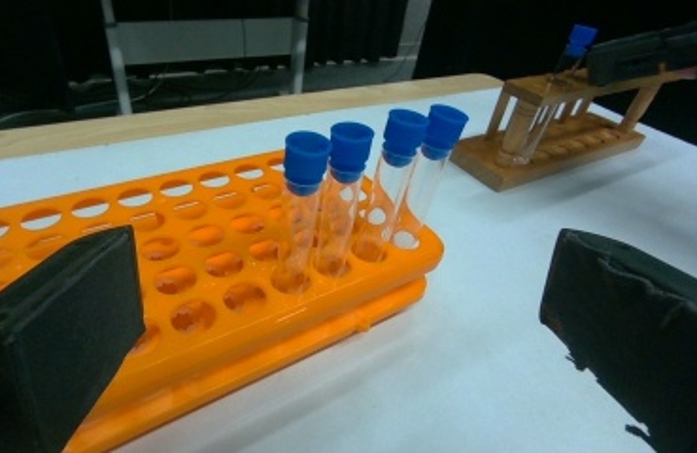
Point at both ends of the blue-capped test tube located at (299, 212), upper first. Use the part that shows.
(310, 131) and (289, 293)

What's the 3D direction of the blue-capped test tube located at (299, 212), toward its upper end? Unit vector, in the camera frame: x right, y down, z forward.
[0.18, -0.73, -0.66]

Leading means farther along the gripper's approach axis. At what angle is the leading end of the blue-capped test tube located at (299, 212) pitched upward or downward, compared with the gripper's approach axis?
down by 65 degrees

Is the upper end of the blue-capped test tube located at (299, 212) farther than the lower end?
no

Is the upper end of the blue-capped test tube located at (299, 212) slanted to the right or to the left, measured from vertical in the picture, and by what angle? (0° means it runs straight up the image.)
right by 8 degrees

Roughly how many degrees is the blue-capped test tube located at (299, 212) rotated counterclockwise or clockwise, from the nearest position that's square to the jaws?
CW by 6 degrees

